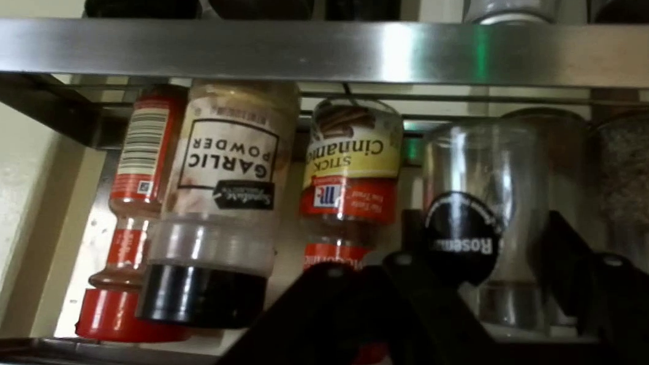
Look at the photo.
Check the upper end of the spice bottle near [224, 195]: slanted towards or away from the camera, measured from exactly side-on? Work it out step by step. Ends: upper [253, 70]; lower [194, 326]
Axis, lower to upper (right, down, forward): [0.16, -0.95, 0.25]
Result: away
